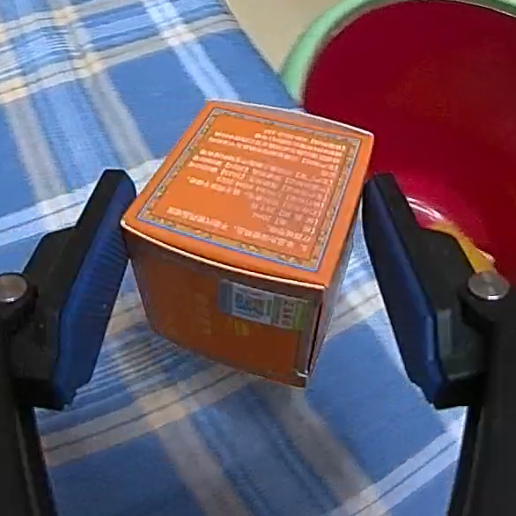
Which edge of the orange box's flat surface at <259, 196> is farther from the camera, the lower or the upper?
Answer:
Upper
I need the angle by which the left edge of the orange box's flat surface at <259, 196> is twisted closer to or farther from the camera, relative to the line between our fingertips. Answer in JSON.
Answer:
{"direction": "none", "degrees": 0}
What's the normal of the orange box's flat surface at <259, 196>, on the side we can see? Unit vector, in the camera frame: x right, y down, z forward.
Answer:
(0.02, -0.53, -0.85)
